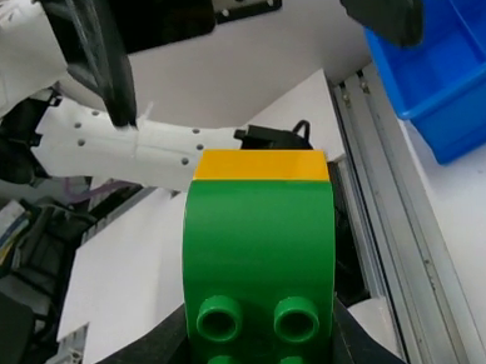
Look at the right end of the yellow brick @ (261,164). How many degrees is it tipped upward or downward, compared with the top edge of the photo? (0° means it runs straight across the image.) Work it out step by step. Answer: Ends: right (328,165); left (194,164)
Result: 0°
